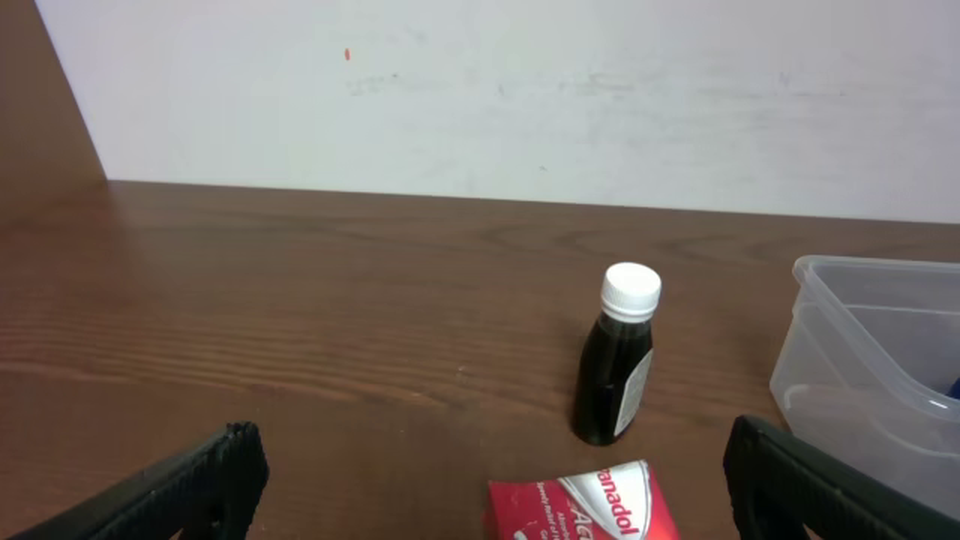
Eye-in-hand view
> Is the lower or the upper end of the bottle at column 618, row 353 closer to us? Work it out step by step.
Ends: lower column 596, row 445; upper column 638, row 264
Axis, upper to lower (right, down, forward): x=-0.07, y=0.90, z=0.42
Result: upper
